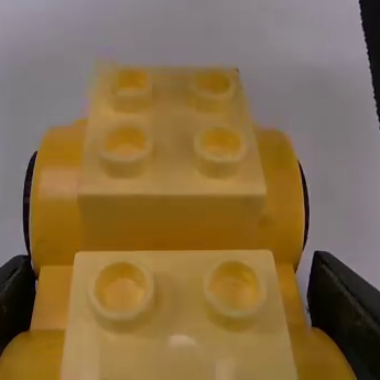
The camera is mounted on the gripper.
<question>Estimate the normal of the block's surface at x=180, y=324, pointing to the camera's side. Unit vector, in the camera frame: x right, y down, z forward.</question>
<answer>(0.04, -0.57, -0.82)</answer>
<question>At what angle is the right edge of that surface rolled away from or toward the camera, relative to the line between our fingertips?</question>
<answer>away by 1 degree</answer>
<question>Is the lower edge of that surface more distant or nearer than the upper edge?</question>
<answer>nearer</answer>
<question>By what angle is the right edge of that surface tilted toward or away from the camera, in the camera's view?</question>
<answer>away by 1 degree</answer>
